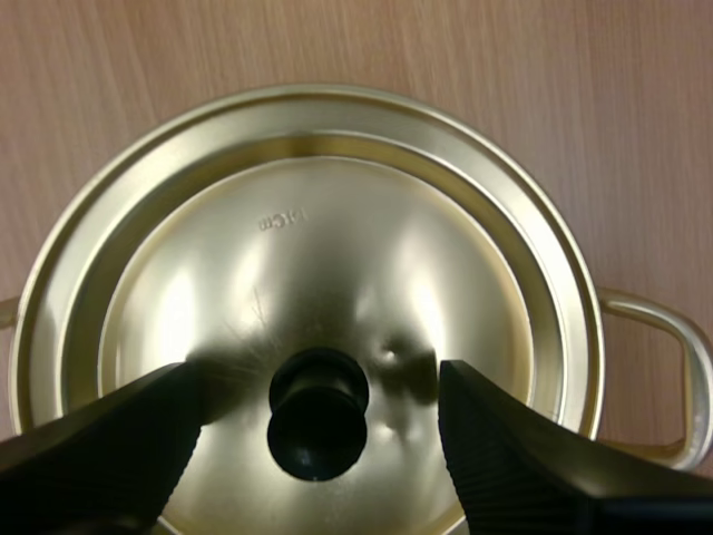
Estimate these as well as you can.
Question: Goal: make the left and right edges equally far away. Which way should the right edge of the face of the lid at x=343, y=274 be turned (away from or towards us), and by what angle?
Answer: turn it towards us by 2 degrees

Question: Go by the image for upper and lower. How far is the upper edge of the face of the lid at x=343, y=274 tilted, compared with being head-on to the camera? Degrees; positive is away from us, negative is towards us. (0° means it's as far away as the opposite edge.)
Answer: -5

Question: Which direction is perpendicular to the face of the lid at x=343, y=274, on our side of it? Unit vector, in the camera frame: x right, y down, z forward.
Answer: (0.07, 0.07, -0.99)

